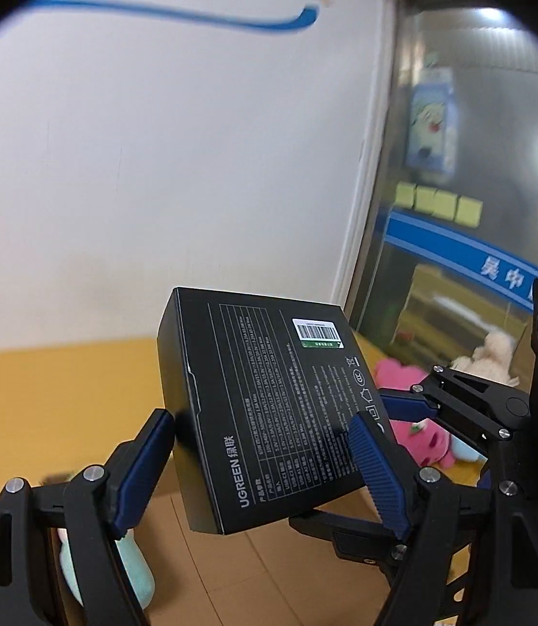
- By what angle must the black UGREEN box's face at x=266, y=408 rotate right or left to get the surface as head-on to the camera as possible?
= turn it 27 deg left
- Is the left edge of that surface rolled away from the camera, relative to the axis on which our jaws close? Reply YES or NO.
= NO
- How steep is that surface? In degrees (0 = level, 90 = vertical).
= 34 deg
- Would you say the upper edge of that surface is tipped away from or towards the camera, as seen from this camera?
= away
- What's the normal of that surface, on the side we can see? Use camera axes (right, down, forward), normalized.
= [0.44, -0.51, -0.74]
